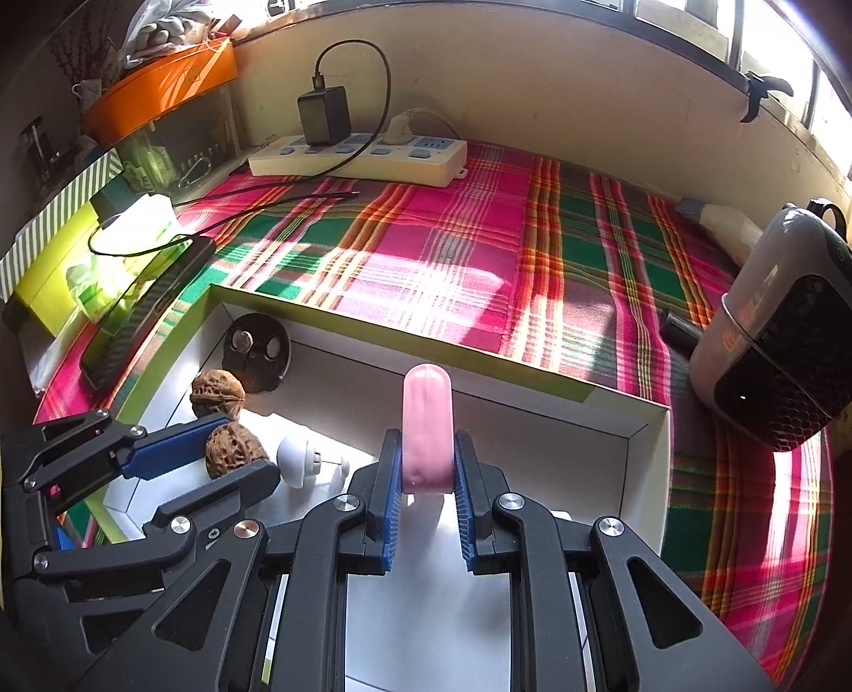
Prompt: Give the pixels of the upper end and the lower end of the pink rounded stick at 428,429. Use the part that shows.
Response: 426,364 and 429,493

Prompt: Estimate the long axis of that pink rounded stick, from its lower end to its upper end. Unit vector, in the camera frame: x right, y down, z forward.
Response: (-0.02, -0.87, 0.49)

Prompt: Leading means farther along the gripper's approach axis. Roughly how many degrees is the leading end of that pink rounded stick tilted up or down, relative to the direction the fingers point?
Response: Up by 48°.

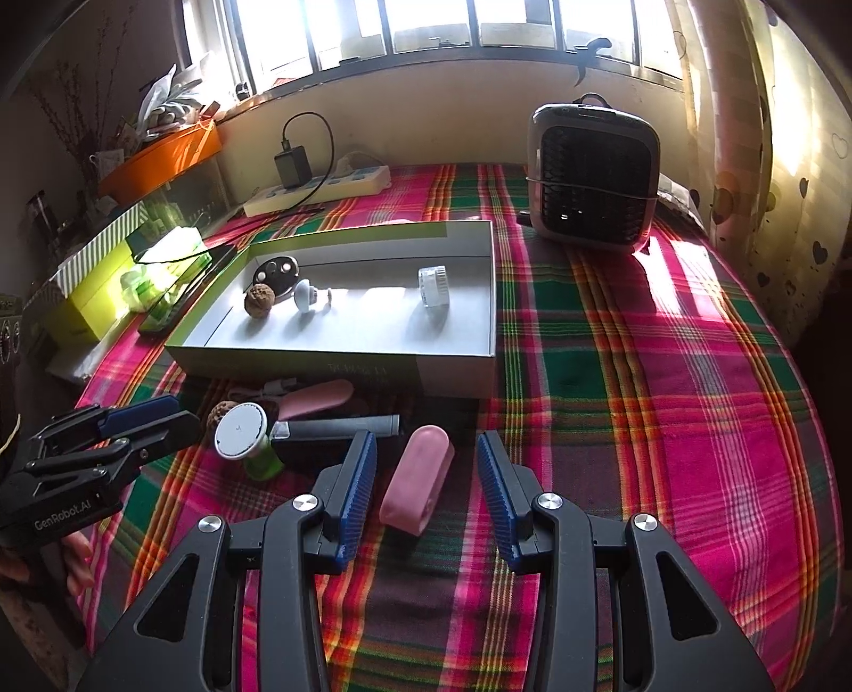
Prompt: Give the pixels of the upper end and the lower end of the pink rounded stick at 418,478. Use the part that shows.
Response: 436,426 and 399,530

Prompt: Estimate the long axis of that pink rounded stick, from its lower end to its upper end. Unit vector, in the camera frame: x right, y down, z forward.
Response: (0.31, -0.79, 0.53)

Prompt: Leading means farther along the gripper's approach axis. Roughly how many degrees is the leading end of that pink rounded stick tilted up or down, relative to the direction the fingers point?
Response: Up by 43°.

